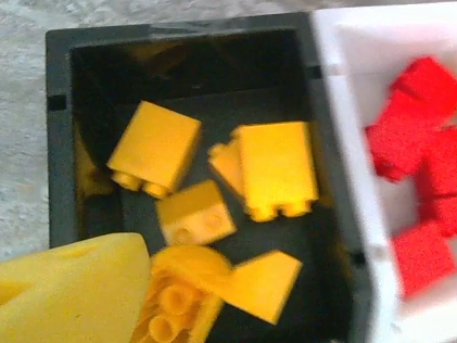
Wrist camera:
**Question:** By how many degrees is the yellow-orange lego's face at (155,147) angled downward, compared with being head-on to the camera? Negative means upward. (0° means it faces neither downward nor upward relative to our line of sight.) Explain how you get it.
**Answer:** Normal (right, down, forward): (0.01, -0.19, -0.98)
Result: -14

